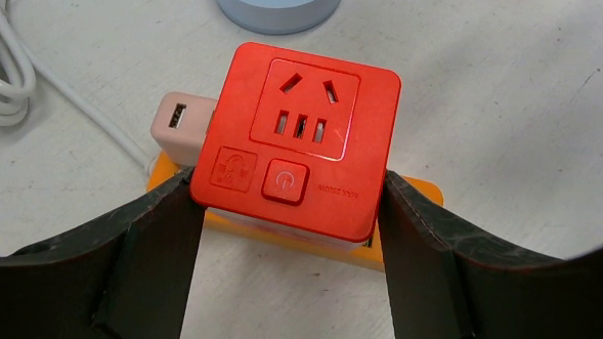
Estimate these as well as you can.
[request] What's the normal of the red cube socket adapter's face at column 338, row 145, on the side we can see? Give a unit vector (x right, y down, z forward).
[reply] [-0.03, -0.23, -0.97]
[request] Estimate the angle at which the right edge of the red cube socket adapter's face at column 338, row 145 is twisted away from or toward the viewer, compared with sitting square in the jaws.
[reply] 0°
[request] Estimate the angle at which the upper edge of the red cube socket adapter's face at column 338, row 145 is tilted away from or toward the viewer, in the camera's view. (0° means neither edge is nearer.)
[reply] Away by 17°
